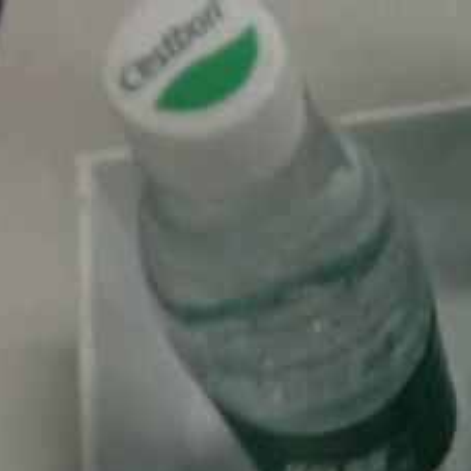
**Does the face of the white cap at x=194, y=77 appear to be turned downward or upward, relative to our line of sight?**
upward

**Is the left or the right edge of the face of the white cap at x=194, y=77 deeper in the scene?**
the left edge

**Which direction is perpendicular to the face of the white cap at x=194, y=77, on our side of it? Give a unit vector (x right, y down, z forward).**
x=-0.25, y=-0.51, z=-0.82

